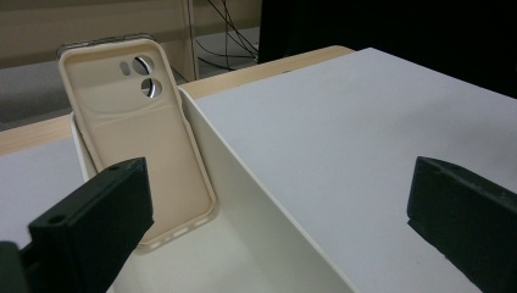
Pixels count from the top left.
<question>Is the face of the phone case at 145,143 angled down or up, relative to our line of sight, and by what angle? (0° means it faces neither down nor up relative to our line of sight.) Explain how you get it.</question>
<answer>Normal (right, down, forward): [0.43, -0.03, -0.90]
Result: up by 2°</answer>
